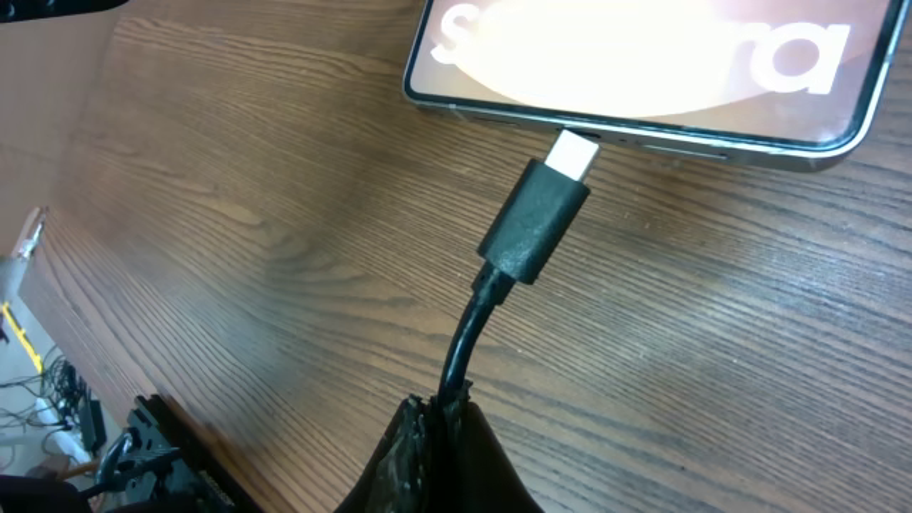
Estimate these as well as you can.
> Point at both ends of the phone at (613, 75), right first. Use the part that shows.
(881, 97) and (404, 58)
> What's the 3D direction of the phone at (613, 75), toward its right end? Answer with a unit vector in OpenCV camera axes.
(0.85, 0.26, -0.45)
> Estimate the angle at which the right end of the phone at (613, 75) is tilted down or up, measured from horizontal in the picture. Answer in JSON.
{"direction": "down", "degrees": 5}
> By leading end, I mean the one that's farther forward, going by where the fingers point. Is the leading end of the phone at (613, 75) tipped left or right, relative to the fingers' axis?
left
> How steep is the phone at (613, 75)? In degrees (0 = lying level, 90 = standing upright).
4°
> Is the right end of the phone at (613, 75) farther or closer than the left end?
closer
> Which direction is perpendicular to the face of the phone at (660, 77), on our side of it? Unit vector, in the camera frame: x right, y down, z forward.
(-0.43, -0.13, -0.90)
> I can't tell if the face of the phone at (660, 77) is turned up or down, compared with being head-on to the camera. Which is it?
up
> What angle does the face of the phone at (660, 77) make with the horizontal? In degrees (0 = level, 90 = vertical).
4°
